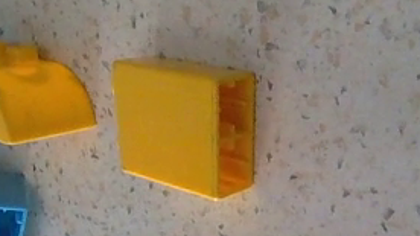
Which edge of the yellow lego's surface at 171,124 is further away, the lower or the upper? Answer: The lower edge.
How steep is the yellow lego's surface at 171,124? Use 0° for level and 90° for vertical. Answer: 1 degree.
